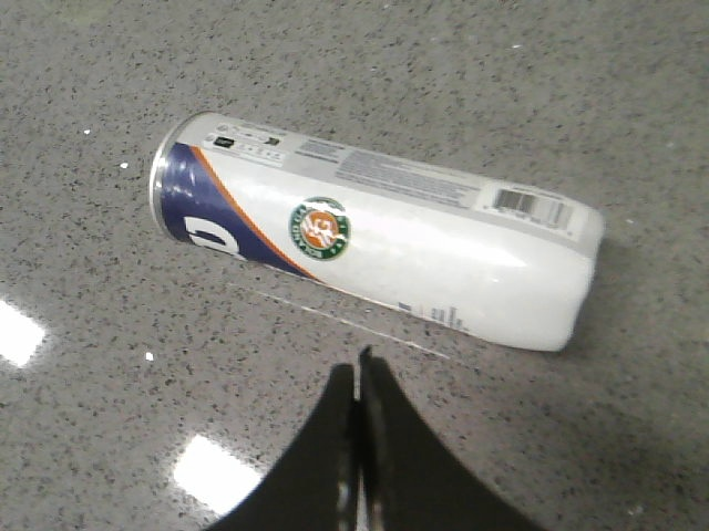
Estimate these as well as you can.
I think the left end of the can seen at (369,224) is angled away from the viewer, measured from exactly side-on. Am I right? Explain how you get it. Ends: left (156,152); right (585,297)
Axis, right to left (right, down, forward): x=-0.91, y=-0.33, z=0.27
Result: Yes
